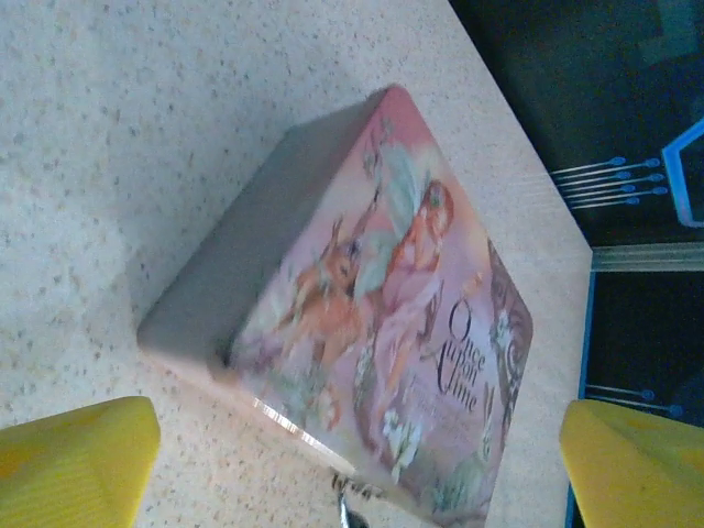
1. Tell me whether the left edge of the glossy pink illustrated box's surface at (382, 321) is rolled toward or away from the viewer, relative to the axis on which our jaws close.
Toward
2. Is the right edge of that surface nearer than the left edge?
No
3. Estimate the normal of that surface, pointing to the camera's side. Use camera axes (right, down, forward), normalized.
[0.73, -0.02, -0.68]
